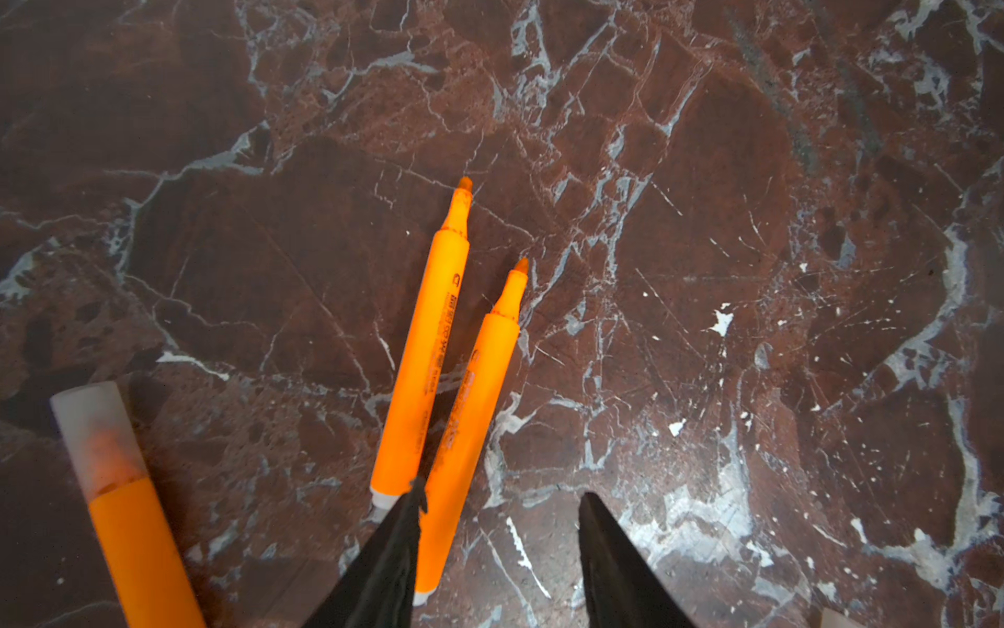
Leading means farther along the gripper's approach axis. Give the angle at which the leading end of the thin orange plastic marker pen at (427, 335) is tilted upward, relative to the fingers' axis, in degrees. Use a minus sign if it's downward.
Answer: 53
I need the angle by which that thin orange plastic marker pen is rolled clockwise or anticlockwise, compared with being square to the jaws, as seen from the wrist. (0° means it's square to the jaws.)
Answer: clockwise by 16°
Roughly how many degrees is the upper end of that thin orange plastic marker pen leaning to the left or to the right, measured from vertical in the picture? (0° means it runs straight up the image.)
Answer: right by 14°
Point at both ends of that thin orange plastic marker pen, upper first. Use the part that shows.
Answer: (466, 177) and (385, 510)
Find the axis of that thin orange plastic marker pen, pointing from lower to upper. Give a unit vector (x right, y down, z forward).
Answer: (0.22, -0.96, 0.18)
